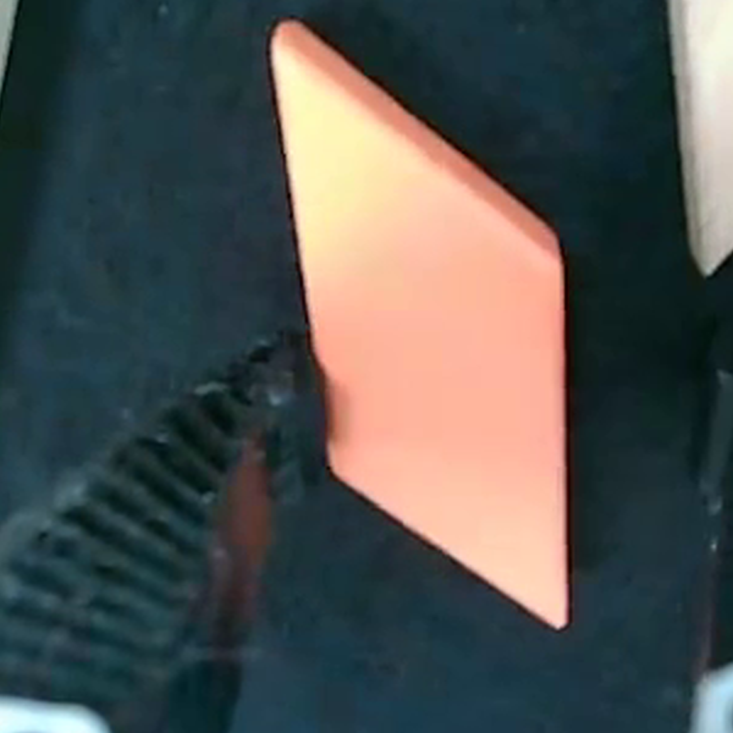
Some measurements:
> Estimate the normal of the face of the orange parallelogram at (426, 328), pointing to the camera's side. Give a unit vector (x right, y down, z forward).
(-0.31, 0.58, -0.75)
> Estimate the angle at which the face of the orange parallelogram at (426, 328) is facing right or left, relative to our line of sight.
19° left
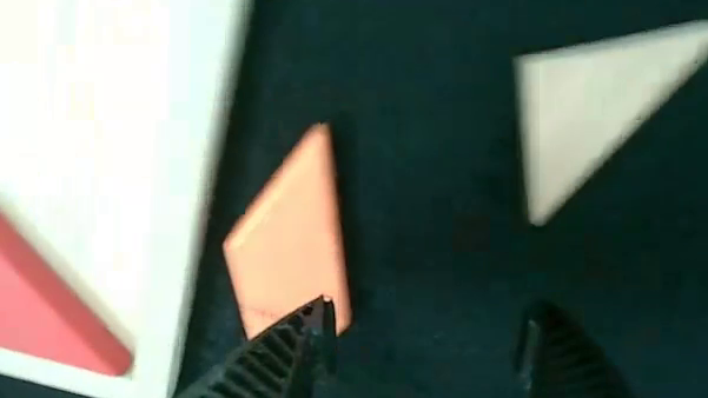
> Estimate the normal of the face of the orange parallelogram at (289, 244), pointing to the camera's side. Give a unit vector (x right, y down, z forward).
(-0.08, 0.40, -0.91)
